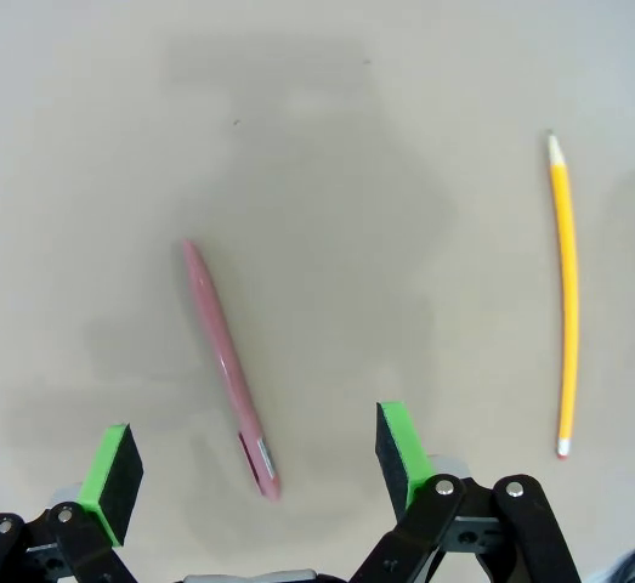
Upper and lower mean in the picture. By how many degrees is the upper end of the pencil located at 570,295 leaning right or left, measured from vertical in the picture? left by 2 degrees
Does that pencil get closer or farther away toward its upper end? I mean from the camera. closer
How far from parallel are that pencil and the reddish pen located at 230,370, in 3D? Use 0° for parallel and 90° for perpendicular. 3 degrees
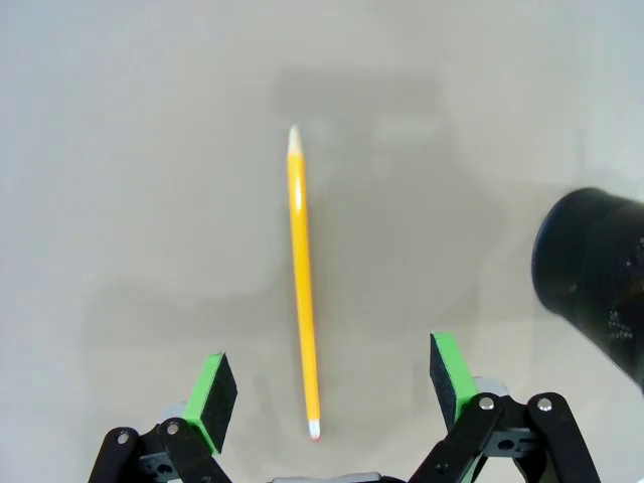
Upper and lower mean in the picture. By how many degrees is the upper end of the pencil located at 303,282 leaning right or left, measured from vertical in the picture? left by 4 degrees
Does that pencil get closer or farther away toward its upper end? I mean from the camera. closer
